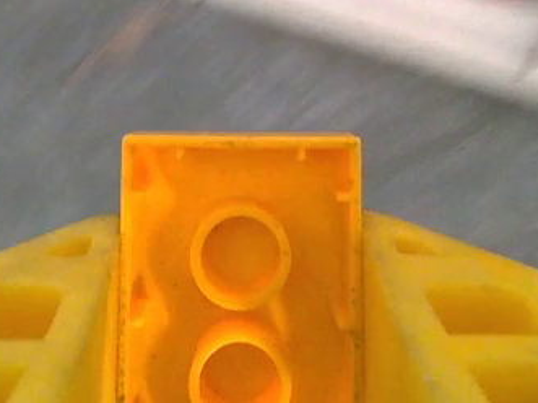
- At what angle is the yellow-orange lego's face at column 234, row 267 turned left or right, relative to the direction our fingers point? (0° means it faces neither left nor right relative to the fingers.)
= 0 degrees
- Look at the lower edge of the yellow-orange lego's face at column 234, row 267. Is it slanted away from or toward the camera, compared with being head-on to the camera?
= away
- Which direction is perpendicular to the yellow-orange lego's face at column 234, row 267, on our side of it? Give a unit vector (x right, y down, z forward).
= x=0.04, y=0.14, z=-0.99
